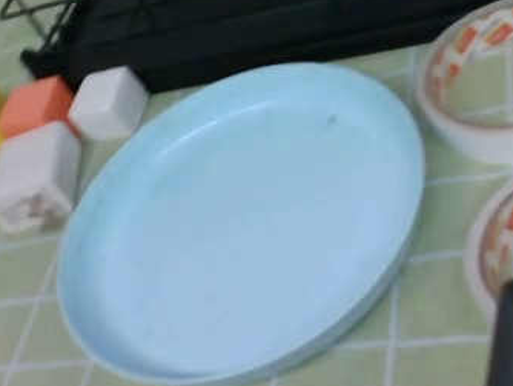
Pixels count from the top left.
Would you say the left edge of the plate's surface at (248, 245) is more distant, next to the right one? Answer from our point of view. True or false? true
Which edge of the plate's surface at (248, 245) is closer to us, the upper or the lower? the lower edge
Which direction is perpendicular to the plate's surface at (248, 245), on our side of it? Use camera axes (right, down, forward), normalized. (-0.41, -0.62, -0.67)
